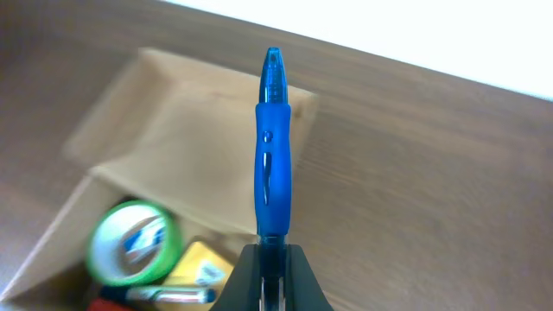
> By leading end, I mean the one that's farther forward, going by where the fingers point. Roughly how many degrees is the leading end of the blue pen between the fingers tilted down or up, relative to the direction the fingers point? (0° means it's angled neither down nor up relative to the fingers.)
Up by 64 degrees.
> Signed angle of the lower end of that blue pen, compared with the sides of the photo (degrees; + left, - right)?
1
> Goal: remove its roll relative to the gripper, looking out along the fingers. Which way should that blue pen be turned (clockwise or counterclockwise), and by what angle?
0 degrees.
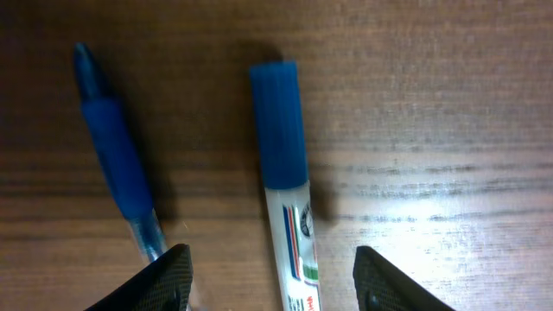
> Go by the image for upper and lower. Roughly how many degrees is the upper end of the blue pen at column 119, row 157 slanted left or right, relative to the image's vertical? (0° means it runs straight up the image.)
Left by 21 degrees.
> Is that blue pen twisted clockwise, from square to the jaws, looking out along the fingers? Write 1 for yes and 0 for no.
0
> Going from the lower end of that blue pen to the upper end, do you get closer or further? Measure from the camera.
Closer.
